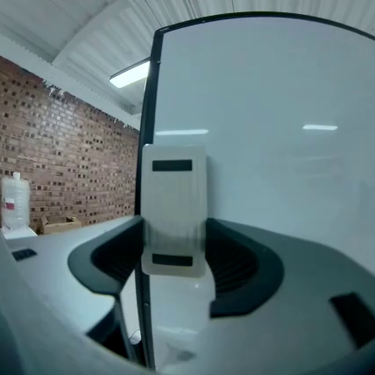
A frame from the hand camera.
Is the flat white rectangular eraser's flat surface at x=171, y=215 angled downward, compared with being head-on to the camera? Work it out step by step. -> Normal (right, down, forward): (-0.05, 0.13, -0.99)
Result: Yes.
